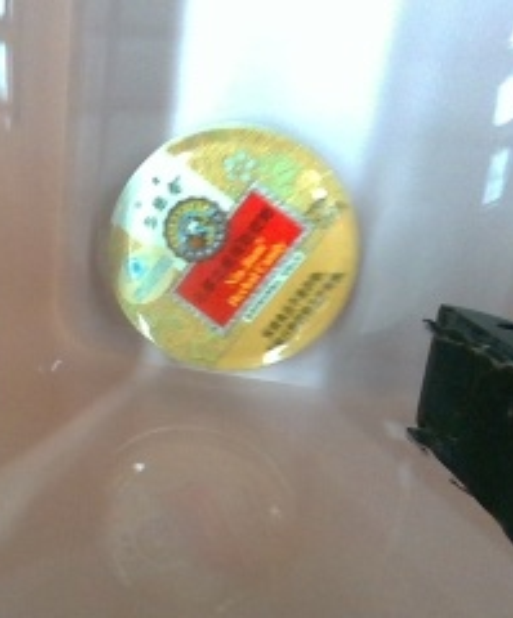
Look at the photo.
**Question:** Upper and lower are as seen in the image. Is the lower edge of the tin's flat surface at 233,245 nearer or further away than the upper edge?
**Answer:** Further away.

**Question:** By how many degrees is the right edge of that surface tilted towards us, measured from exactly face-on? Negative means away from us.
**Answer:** -1

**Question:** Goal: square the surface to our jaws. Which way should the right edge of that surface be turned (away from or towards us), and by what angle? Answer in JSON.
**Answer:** {"turn": "away", "degrees": 8}

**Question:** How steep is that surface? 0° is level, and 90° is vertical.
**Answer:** 2 deg.

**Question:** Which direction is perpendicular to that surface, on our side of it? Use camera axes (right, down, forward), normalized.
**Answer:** [0.05, 0.28, -0.96]

